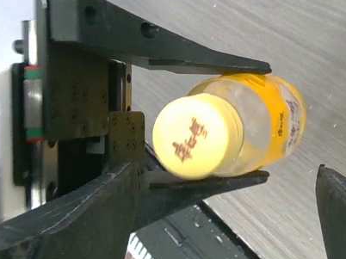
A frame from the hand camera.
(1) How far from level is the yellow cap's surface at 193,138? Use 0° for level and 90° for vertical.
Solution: 18°
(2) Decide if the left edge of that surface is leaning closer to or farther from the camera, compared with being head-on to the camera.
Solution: Farther from the camera
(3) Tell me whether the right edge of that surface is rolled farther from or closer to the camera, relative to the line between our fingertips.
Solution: Closer to the camera
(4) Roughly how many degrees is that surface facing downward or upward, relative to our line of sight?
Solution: 7° downward
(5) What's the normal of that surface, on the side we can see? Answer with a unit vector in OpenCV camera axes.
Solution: x=-0.47, y=0.09, z=-0.88
